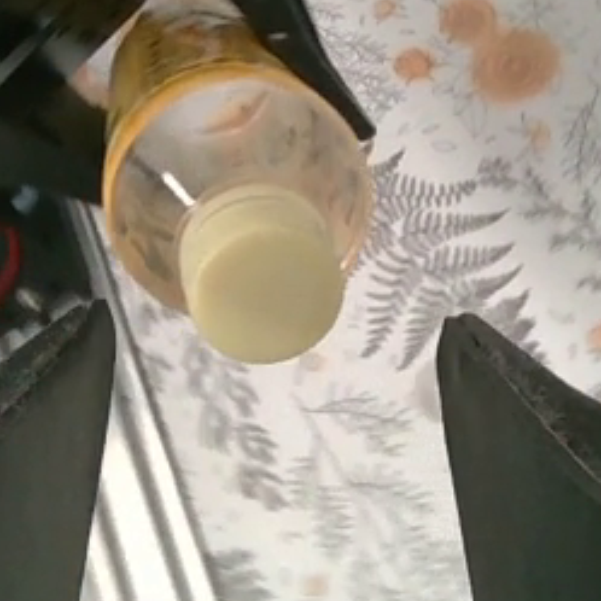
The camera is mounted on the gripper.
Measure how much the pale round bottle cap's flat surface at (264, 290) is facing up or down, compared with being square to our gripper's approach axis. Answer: up by 31 deg
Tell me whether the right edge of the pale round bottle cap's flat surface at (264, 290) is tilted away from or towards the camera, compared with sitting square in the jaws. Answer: away
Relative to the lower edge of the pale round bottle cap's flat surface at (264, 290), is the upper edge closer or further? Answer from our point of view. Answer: closer
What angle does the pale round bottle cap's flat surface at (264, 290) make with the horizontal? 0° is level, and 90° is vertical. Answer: 53 deg
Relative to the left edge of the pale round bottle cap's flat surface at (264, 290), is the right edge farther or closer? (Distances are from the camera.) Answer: farther
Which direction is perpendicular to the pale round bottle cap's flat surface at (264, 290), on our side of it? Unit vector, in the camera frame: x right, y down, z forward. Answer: x=0.19, y=0.41, z=-0.89
